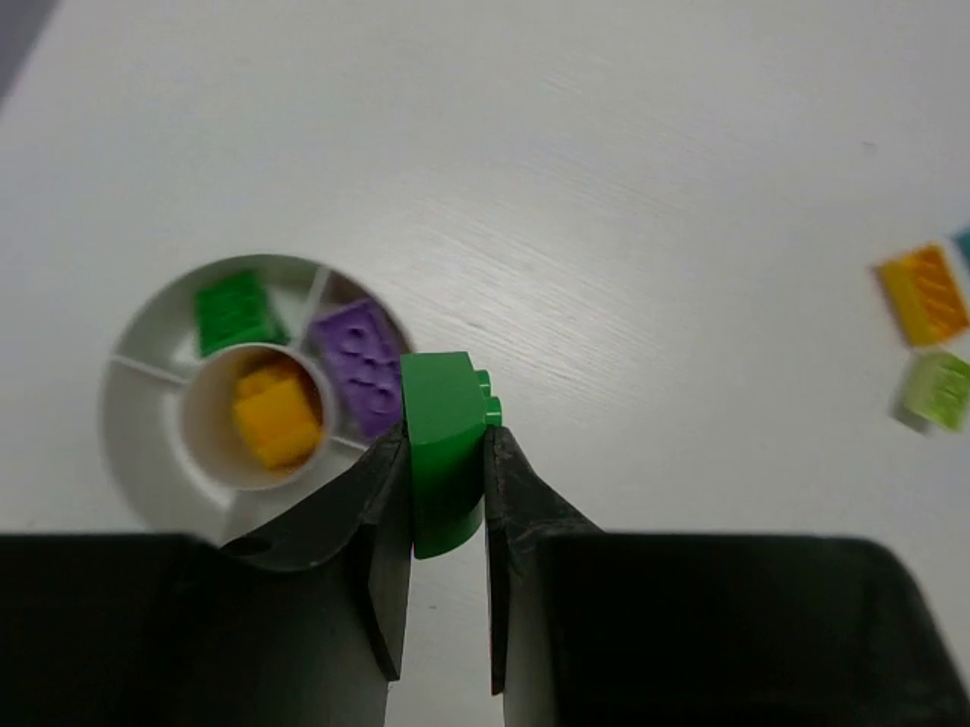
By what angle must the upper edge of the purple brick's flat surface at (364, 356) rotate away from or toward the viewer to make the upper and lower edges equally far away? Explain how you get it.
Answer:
Normal (right, down, forward): x=0.18, y=-0.01, z=-0.98
Result: turn it toward the viewer by 1 deg
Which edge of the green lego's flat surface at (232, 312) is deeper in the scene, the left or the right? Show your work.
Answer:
Normal (right, down, forward): x=-0.08, y=-0.48, z=-0.87
Result: left
